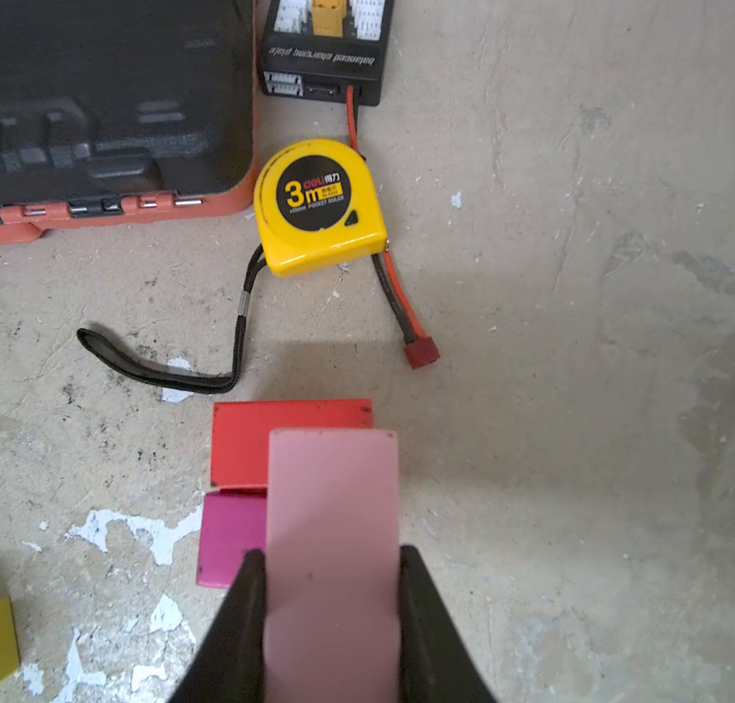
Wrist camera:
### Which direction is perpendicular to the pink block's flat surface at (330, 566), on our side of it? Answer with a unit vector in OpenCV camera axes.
x=0.11, y=-0.23, z=-0.97

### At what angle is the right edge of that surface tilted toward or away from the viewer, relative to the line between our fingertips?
0 degrees

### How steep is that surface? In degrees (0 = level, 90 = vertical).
4 degrees

